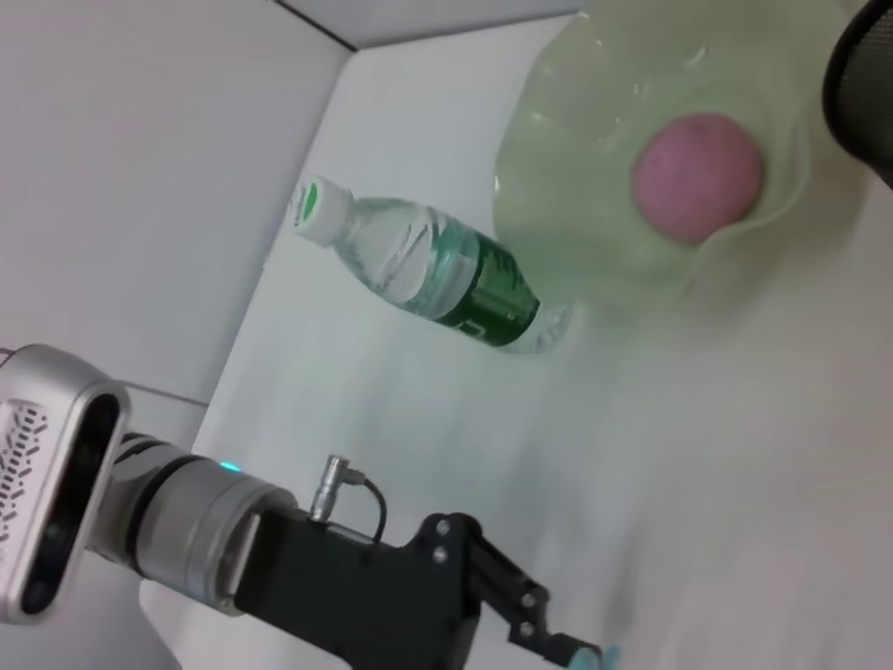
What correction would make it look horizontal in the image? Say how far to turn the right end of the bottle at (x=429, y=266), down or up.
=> Turn it up by 30°.
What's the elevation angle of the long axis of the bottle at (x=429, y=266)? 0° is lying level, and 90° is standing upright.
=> 79°.
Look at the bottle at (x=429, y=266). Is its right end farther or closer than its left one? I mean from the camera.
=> Farther.
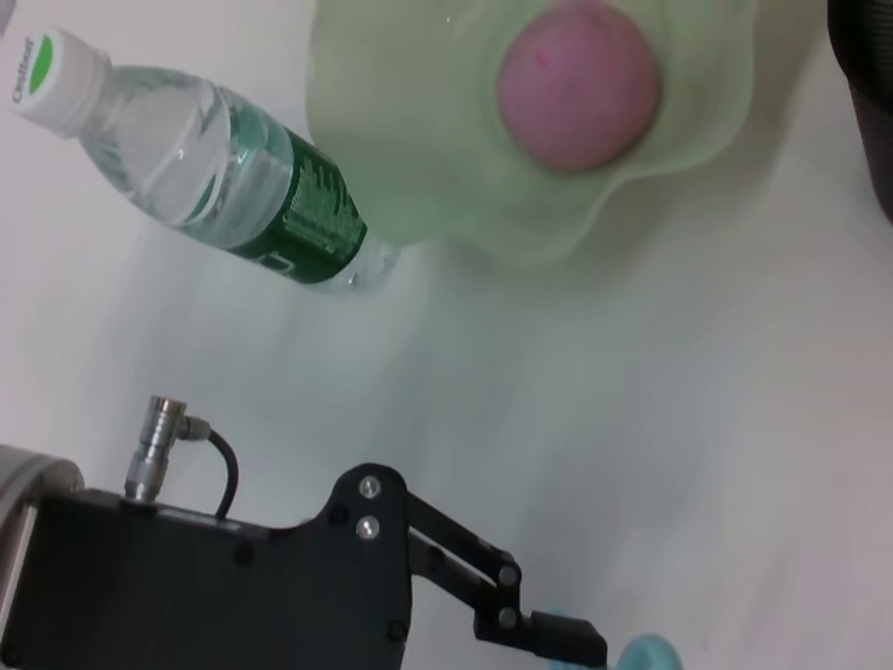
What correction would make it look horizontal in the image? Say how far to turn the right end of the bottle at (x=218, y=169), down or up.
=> Turn it up by 31°.
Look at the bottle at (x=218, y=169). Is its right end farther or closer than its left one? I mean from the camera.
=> Farther.
